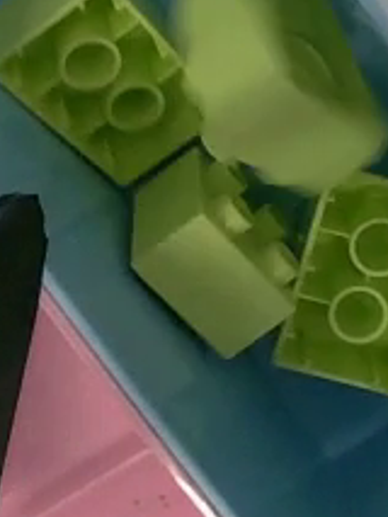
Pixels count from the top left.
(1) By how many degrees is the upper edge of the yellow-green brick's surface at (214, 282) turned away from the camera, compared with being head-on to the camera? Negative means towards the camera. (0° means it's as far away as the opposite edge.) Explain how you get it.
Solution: Normal (right, down, forward): [-0.02, 0.57, -0.82]
Result: -36
